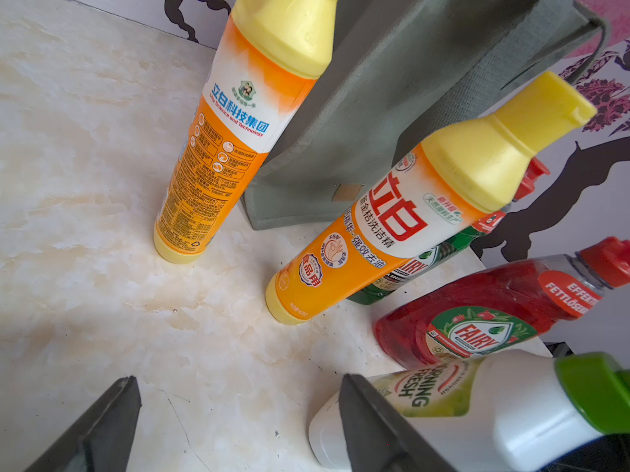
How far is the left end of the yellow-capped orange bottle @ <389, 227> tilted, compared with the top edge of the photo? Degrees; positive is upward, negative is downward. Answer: -36
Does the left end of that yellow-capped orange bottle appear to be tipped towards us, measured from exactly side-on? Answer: no
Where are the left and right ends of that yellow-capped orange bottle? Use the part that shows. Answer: <271, 312> and <577, 91>
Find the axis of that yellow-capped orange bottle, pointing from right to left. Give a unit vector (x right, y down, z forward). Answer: x=-0.63, y=0.55, z=0.54
